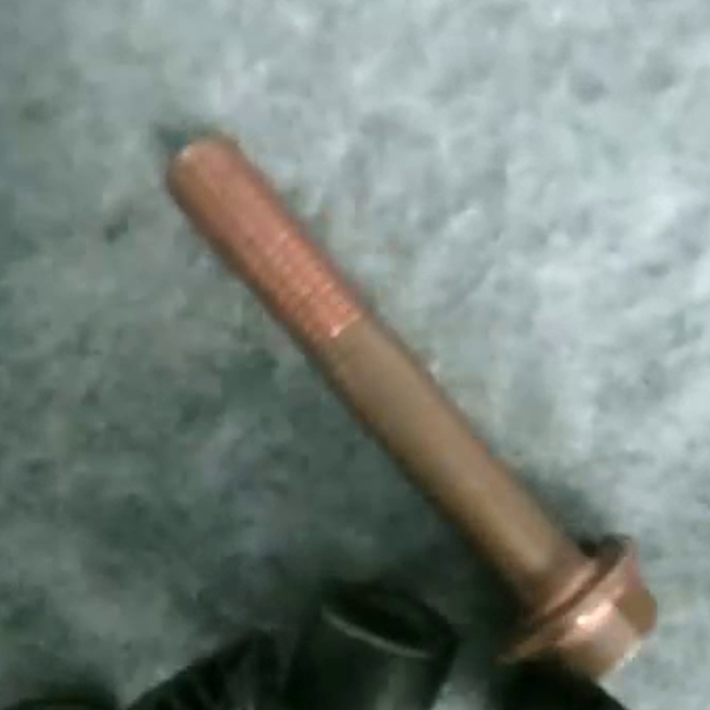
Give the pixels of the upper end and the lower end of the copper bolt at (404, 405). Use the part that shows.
(176, 147) and (629, 657)
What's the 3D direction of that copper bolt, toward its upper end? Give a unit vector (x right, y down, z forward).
(-0.67, -0.74, 0.08)
